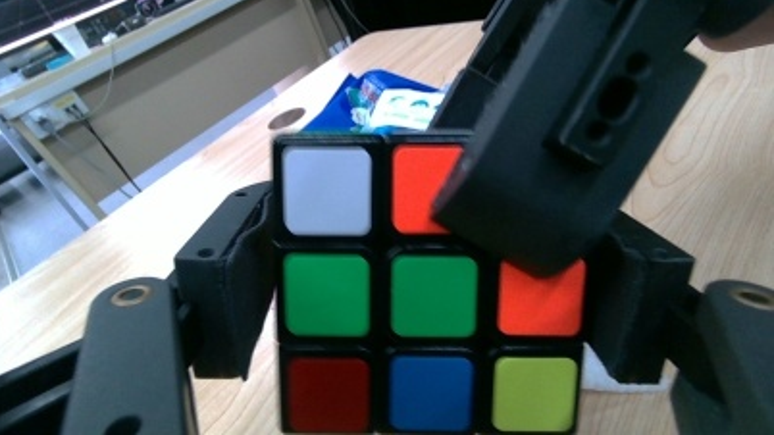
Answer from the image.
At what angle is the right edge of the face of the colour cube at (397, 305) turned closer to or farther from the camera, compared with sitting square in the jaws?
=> Closer by 4 degrees
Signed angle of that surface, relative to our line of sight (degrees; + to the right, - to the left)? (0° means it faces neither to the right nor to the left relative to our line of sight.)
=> 0
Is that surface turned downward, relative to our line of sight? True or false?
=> True
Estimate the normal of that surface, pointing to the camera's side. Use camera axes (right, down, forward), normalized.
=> x=-0.03, y=0.18, z=-0.98
